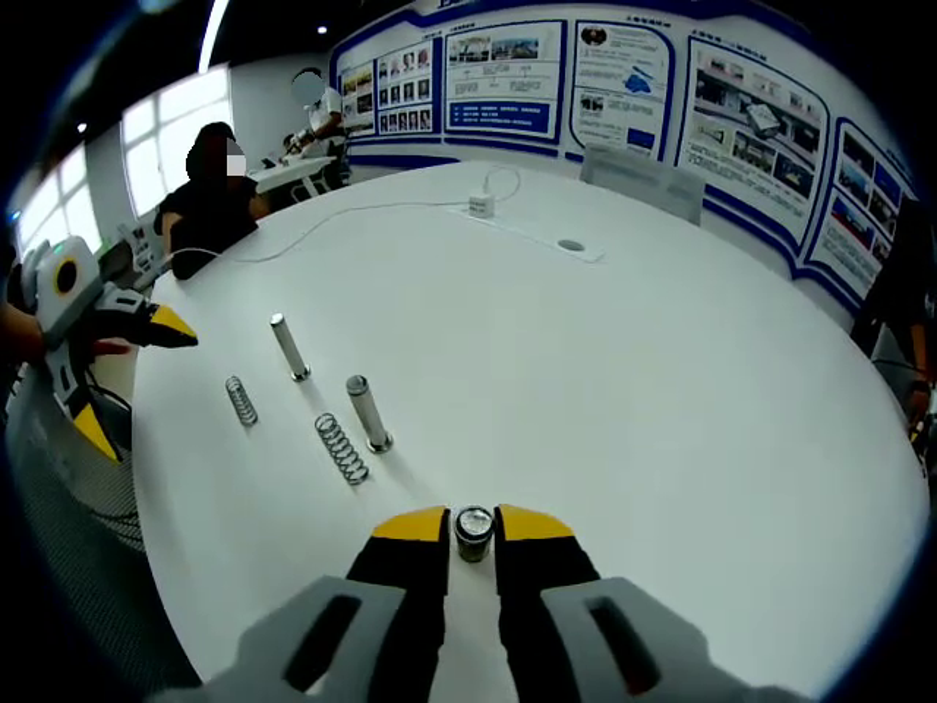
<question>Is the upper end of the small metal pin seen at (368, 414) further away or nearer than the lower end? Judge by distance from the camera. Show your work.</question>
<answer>Ends: upper (353, 376); lower (385, 452)
Axis, lower to upper (right, down, forward): x=0.01, y=-0.72, z=-0.69
Result: nearer</answer>
